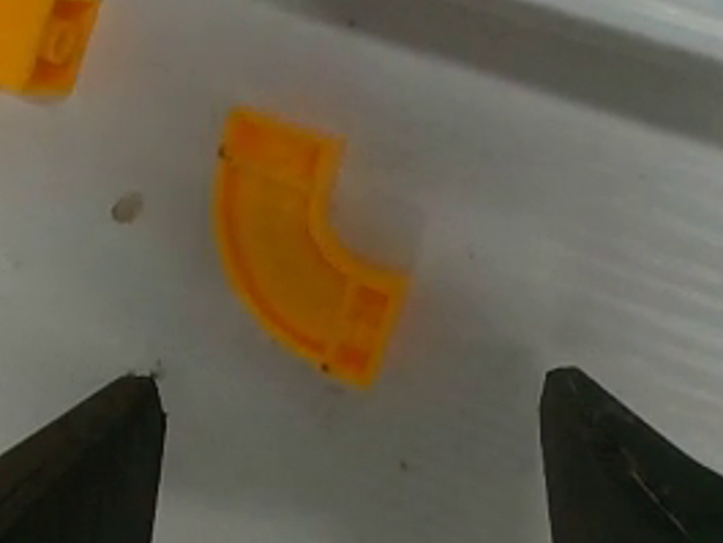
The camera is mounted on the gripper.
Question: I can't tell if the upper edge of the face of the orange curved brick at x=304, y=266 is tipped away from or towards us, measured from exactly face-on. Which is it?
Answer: towards us

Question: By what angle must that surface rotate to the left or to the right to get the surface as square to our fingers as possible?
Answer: turn it to the right by 6°

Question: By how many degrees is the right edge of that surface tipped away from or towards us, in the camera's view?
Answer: towards us by 9°

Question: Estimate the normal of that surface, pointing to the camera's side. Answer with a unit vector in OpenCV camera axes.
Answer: [-0.11, 0.15, -0.98]

